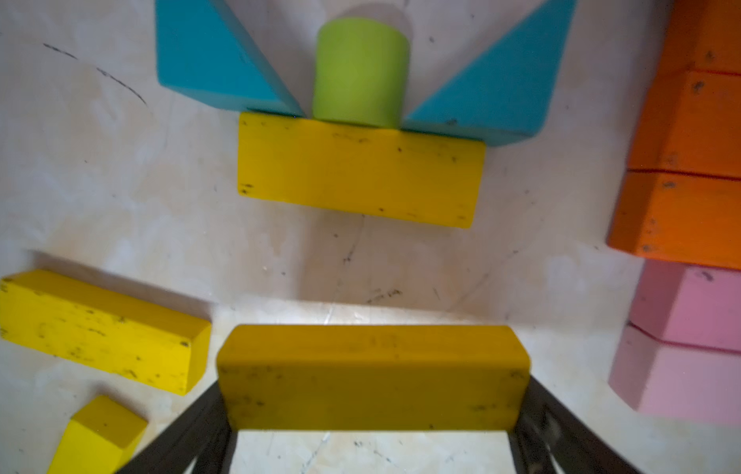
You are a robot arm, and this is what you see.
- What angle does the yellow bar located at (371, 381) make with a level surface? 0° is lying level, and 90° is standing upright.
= 3°.
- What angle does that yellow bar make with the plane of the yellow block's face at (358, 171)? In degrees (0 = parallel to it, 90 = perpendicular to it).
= 3°.
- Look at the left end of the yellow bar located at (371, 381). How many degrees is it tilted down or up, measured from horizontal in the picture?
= Up by 1°.
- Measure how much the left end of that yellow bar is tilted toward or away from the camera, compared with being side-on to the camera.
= Toward by 2°.
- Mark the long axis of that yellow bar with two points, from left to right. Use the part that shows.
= (212, 379) and (534, 382)
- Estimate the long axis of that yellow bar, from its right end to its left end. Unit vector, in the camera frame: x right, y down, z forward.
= (-1.00, -0.01, -0.02)
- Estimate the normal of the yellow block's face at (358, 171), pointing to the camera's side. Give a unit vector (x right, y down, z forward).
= (-0.04, 0.20, -0.98)
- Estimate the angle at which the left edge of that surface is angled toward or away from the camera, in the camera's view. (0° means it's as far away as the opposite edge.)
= Away by 5°.
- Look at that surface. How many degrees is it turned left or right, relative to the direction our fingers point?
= Left by 3°.
